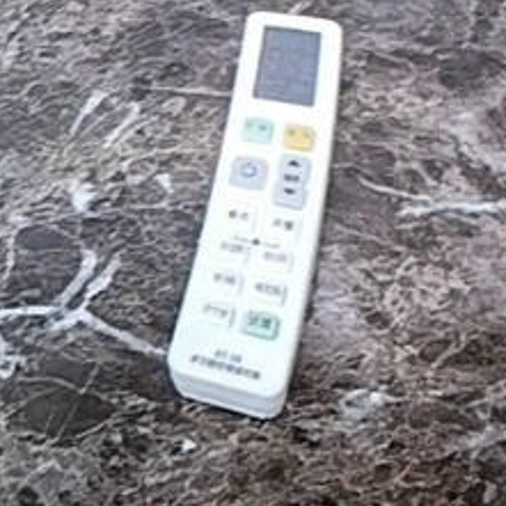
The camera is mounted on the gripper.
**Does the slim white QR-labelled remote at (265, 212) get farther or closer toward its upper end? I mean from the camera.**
Farther.

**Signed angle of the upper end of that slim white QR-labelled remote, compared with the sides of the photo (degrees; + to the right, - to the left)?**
10

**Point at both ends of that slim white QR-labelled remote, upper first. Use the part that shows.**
(291, 12) and (222, 408)

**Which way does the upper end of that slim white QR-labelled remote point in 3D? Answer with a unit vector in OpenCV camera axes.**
(0.19, -0.83, 0.53)

